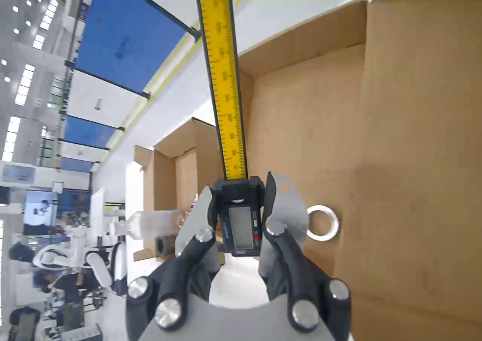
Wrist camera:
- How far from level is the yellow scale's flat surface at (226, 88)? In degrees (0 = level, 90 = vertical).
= 51°
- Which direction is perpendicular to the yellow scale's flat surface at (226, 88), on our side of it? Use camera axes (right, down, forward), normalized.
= (0.02, 0.38, -0.93)
